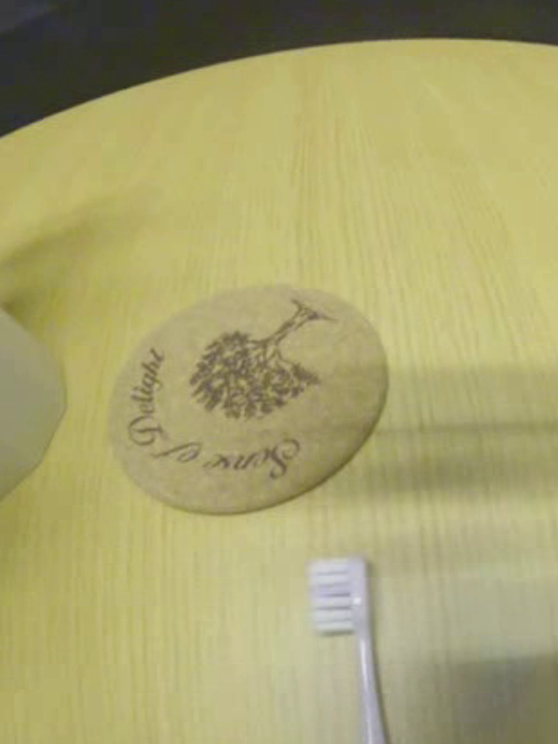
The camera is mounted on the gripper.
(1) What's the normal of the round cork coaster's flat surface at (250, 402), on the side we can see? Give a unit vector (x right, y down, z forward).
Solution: x=-0.21, y=-0.58, z=-0.79
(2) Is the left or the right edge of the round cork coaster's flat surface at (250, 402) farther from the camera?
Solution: Left
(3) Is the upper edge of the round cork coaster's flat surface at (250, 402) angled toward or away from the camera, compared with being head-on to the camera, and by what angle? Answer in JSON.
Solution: {"direction": "away", "degrees": 33}
